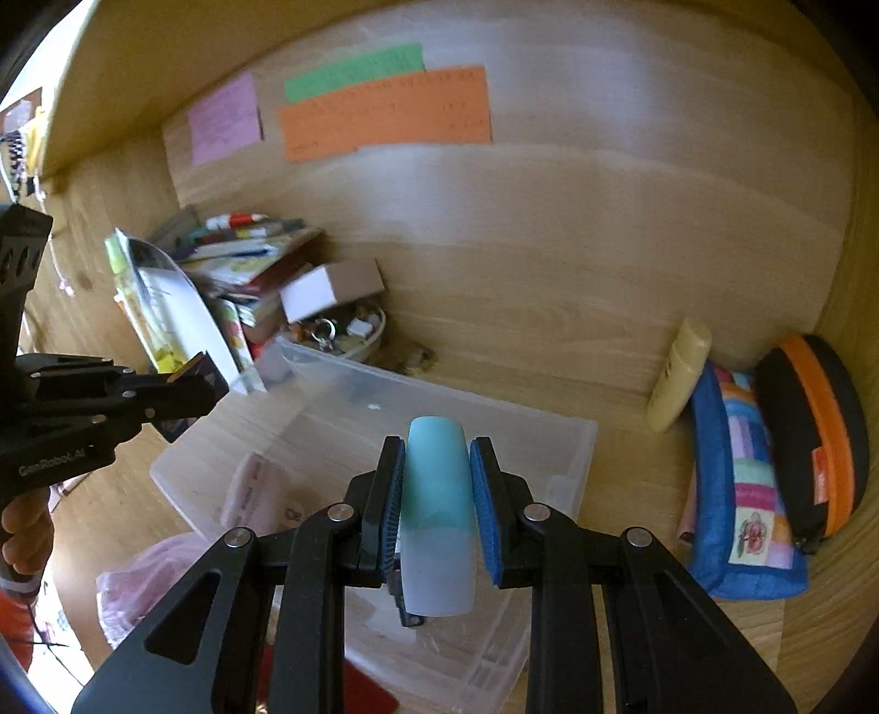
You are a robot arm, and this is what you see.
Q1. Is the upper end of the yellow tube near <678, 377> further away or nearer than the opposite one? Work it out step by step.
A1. Ends: upper <701, 323>; lower <651, 430>
Axis, lower to upper (right, down, forward): (-0.06, -0.78, -0.62)
Result: Nearer.

